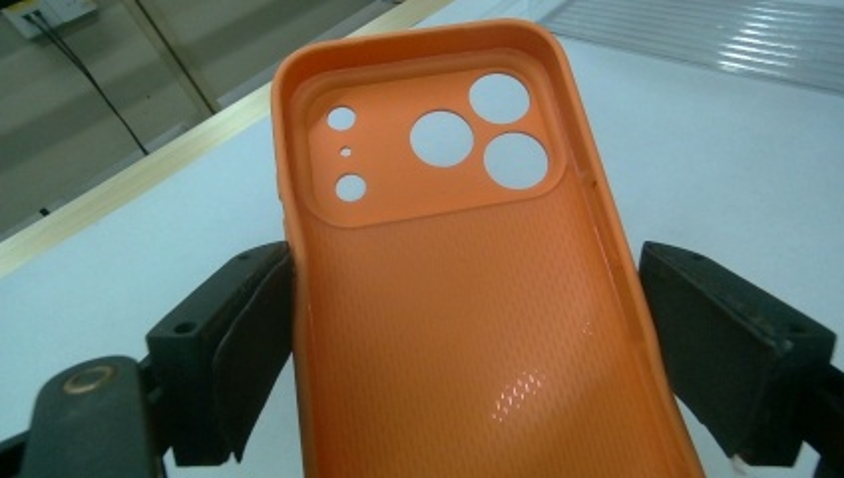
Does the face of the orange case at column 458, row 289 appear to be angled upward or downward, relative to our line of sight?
Upward
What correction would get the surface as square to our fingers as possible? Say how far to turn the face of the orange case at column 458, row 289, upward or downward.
Turn it 36° downward
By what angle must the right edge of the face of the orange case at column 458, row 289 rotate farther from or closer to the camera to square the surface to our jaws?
0°
